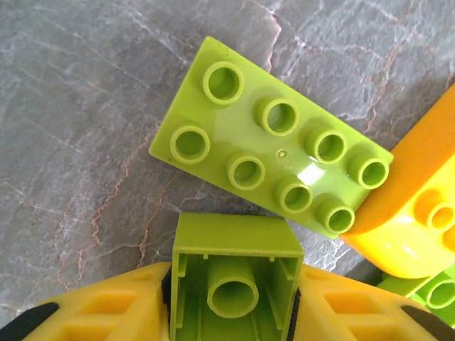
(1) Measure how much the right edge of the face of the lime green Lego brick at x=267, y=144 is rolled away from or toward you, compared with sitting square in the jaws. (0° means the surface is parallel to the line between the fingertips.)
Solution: Away by 10°
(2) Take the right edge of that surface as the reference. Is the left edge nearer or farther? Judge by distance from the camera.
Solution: Nearer
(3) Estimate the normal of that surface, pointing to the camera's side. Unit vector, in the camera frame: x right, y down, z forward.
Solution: [0.16, 0.33, -0.93]
